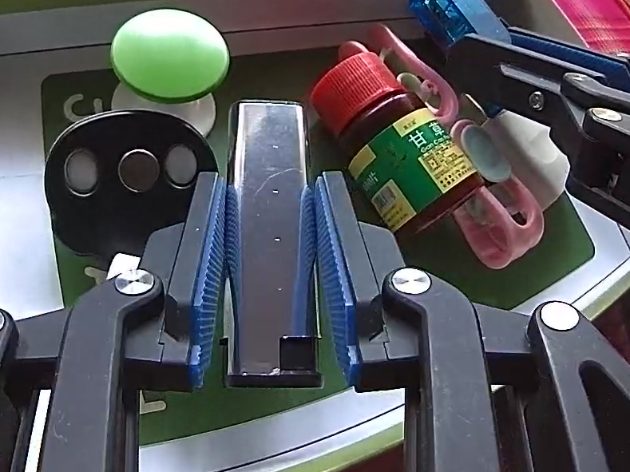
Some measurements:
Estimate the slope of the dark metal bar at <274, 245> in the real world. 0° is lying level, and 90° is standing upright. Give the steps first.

Ends: lower <273, 387>; upper <273, 100>
Axis, upper to lower (right, down, forward): [0.05, 0.88, -0.47]
Up: [0.30, -0.35, -0.89]
Result: 7 degrees

